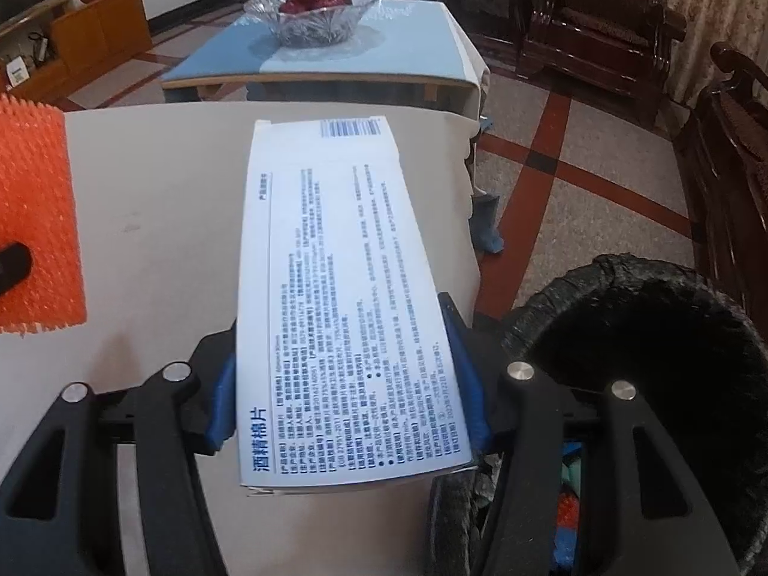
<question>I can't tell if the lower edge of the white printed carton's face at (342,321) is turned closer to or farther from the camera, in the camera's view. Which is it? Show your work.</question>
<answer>Normal (right, down, forward): x=0.07, y=-0.46, z=-0.89
Result: Closer.</answer>
